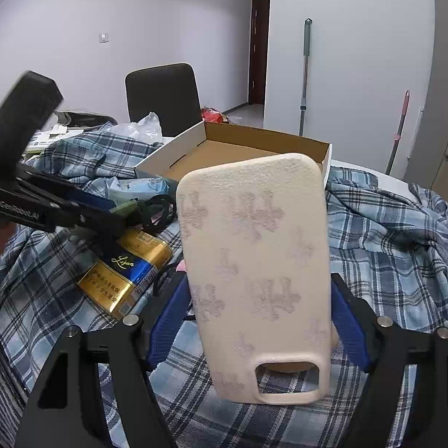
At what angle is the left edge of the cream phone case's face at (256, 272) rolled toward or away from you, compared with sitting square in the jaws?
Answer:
Away by 10°
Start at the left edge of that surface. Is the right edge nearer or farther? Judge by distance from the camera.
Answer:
Nearer
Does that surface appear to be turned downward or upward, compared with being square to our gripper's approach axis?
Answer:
Up
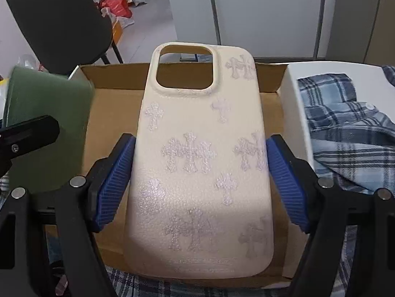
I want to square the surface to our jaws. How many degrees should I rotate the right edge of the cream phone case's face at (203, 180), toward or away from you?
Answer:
Turn it toward me by 3°
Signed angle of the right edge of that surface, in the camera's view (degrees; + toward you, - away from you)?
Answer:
-4
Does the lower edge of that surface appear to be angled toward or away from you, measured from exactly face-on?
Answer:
Toward
